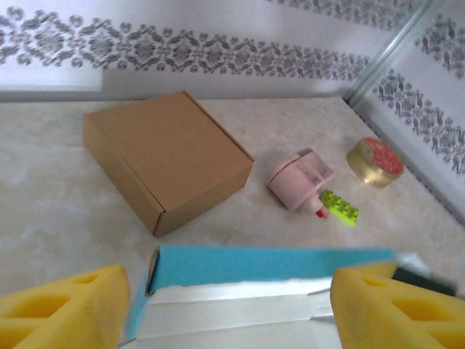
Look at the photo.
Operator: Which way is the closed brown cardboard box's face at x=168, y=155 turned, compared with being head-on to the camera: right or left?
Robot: Right.
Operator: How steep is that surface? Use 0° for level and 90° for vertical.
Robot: 0 degrees.
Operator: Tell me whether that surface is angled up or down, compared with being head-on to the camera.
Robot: Up.
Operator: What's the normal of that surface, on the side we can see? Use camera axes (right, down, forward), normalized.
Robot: x=0.36, y=-0.61, z=-0.71
